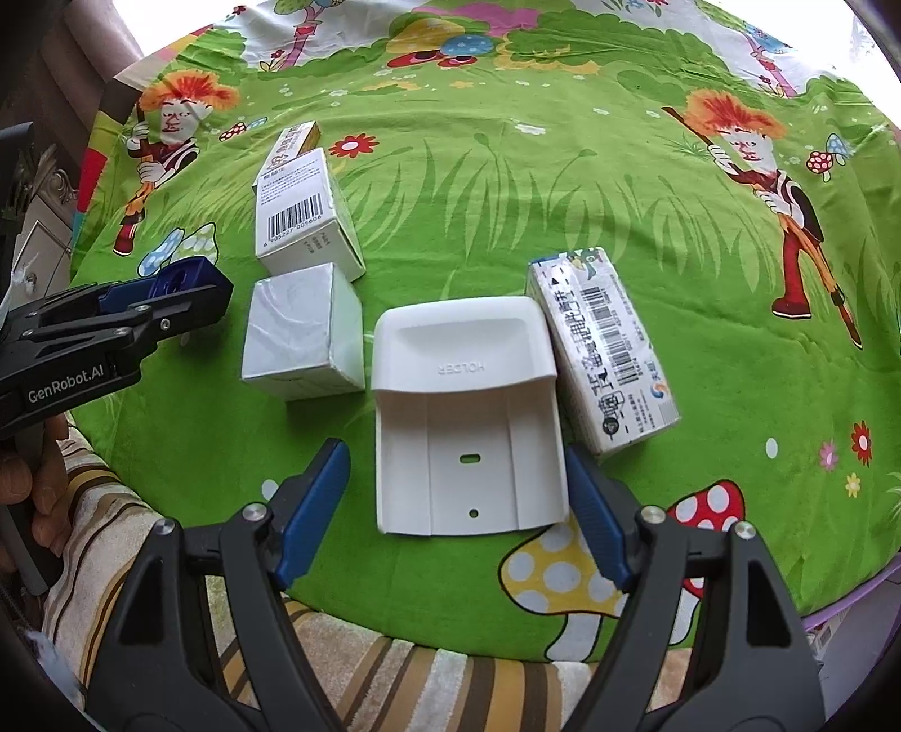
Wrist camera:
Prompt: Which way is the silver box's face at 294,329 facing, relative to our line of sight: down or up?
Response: Up

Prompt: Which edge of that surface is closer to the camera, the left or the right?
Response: Right

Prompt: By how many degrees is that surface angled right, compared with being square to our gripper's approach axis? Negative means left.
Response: -8

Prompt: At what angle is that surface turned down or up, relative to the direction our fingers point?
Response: 36° up

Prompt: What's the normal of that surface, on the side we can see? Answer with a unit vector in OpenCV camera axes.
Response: [-0.12, -0.32, -0.94]

